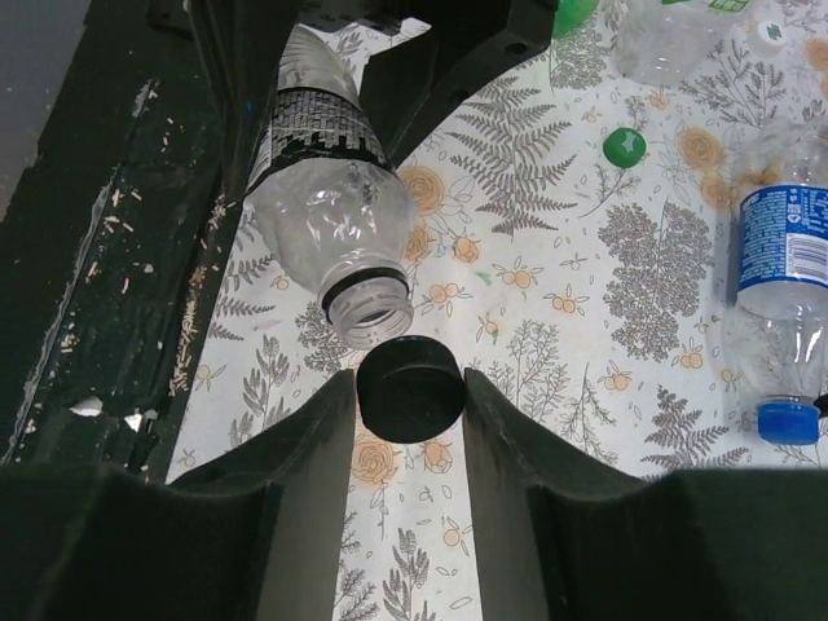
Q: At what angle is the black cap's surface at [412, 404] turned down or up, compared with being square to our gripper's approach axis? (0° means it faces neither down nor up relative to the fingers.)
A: Up by 19 degrees.
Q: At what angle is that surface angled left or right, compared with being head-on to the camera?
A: Right by 7 degrees.
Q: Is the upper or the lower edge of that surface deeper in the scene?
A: Lower.
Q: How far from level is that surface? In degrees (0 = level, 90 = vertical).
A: 48 degrees.
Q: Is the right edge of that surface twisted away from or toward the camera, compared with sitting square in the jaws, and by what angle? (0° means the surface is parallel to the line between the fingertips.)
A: Away by 6 degrees.
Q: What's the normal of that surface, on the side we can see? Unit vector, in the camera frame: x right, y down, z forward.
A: [0.10, 0.50, -0.86]
